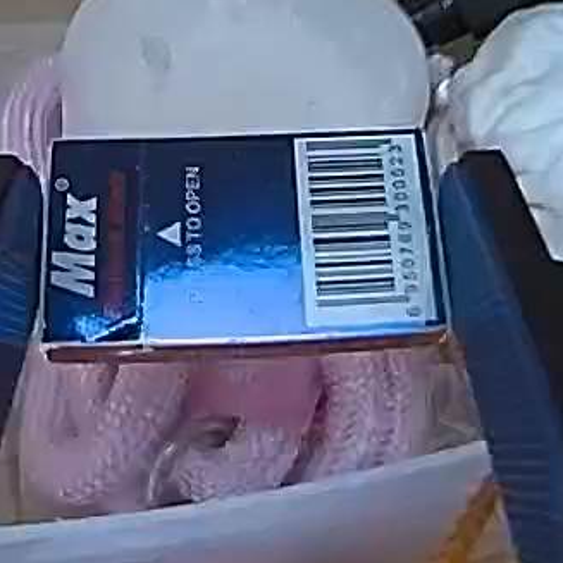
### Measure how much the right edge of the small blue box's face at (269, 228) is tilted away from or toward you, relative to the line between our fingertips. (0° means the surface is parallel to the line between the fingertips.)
toward by 2 deg

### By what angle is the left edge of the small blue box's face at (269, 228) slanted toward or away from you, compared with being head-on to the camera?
0 deg

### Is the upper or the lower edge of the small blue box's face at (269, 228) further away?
upper

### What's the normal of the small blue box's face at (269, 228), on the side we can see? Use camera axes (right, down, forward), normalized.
x=0.01, y=-0.37, z=-0.93

